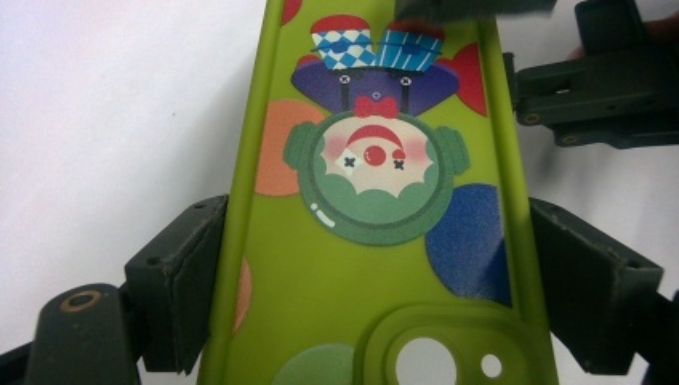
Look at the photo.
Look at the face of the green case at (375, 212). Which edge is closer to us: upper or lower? lower
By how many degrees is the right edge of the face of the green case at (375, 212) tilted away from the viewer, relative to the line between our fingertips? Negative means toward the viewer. -1
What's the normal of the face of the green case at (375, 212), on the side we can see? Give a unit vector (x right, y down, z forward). x=-0.02, y=-0.34, z=-0.94
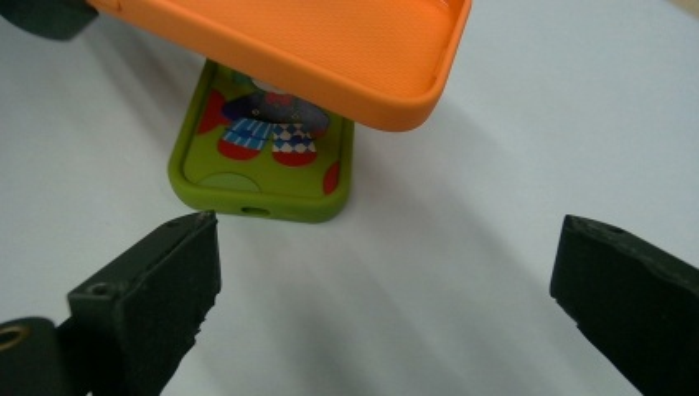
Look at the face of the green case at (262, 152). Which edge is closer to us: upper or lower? lower
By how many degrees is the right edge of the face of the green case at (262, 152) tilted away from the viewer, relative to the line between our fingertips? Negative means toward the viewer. 6
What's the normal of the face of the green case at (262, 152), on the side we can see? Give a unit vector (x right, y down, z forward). x=0.12, y=-0.48, z=-0.87
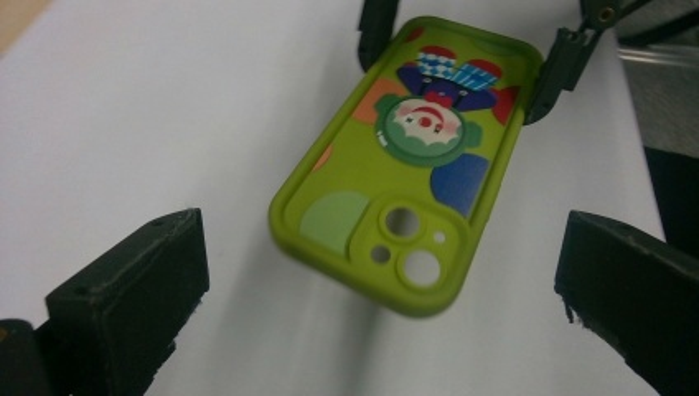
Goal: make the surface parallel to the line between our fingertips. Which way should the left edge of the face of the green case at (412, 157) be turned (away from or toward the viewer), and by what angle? 0 degrees
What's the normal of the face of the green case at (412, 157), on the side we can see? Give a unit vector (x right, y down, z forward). x=-0.01, y=-0.51, z=-0.86
